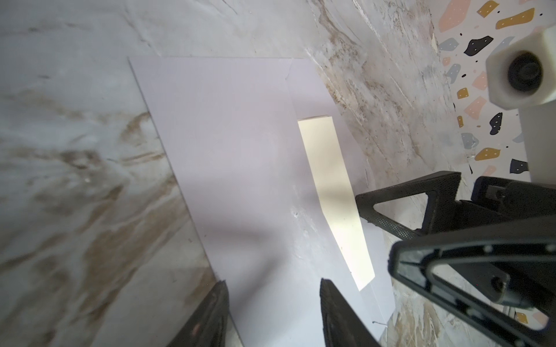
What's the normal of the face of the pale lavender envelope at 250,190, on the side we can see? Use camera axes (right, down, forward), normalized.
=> [0.56, -0.20, -0.80]
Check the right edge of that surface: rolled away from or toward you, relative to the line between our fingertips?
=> away from me
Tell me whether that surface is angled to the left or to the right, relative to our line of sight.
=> to the right
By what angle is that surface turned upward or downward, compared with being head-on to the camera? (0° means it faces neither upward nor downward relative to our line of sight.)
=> 9 deg upward
